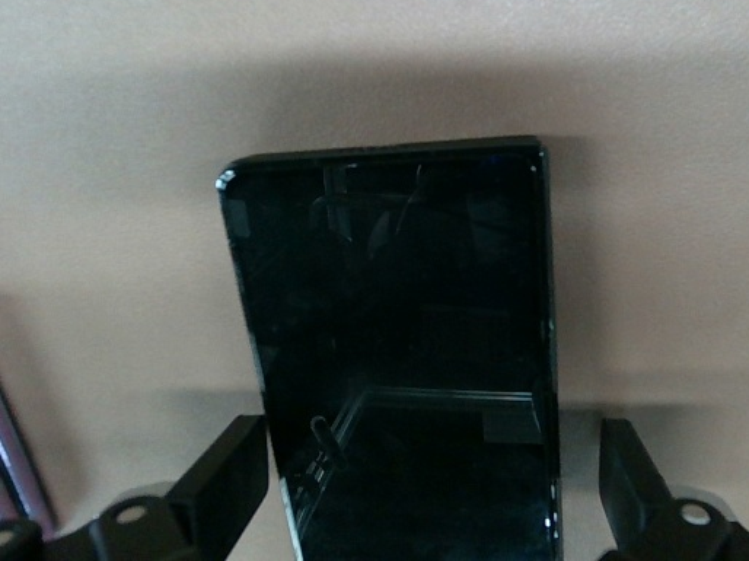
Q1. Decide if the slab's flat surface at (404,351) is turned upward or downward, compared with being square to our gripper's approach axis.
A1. Downward.

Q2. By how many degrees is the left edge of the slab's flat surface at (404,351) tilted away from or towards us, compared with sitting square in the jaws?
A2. Away from us by 4 degrees.

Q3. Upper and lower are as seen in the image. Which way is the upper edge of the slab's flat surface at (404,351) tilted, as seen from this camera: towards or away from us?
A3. Towards us.

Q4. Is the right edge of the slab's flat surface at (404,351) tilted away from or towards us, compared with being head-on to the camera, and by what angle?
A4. Towards us by 12 degrees.

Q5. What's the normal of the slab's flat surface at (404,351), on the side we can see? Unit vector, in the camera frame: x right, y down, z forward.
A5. [-0.23, 0.40, -0.89]

